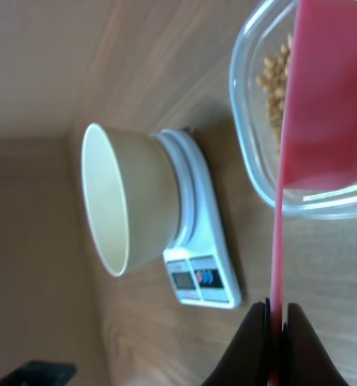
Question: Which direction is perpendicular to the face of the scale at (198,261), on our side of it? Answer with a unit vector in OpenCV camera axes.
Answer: x=-0.88, y=0.23, z=-0.42

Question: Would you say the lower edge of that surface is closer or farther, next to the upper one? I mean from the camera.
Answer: Farther

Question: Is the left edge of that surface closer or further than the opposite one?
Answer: Further

